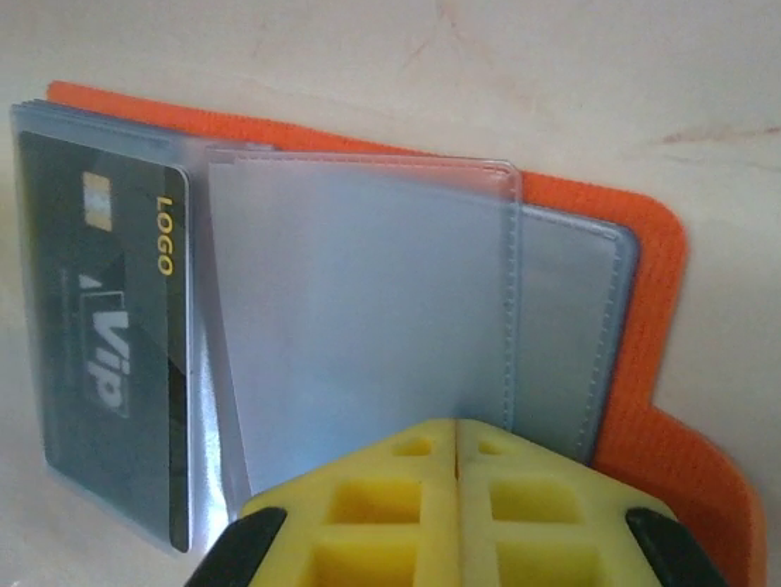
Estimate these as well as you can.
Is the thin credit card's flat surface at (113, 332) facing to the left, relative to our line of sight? Yes
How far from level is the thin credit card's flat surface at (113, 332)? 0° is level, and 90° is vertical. 1 degree
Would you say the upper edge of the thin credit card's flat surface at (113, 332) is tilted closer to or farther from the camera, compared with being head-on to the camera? Closer
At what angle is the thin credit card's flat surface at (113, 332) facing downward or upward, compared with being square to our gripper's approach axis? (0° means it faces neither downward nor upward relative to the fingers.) Up by 15 degrees
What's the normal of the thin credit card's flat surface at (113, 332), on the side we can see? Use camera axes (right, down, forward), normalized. [-0.54, 0.25, -0.81]
